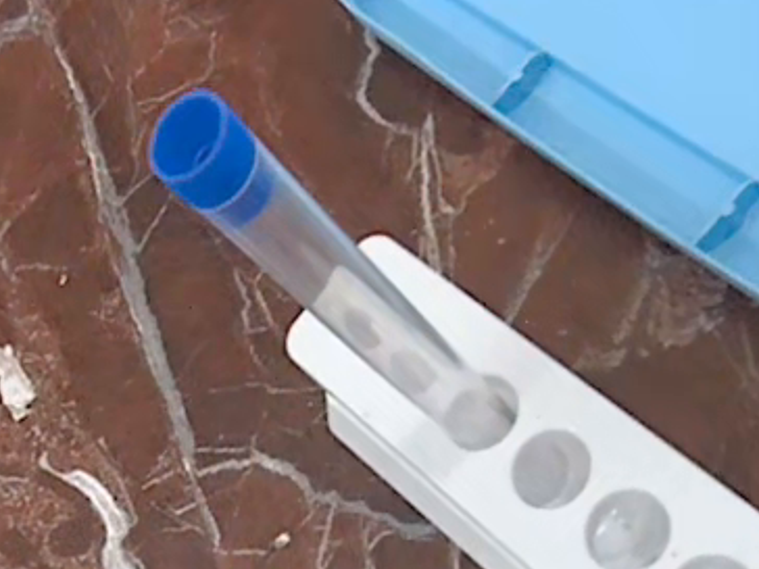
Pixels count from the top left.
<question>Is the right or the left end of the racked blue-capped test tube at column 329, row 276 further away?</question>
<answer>right</answer>
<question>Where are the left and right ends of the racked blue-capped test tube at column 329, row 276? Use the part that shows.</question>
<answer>column 160, row 116 and column 498, row 437</answer>
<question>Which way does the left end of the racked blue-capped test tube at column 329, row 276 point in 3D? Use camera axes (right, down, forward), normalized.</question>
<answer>(-0.42, -0.40, -0.81)</answer>
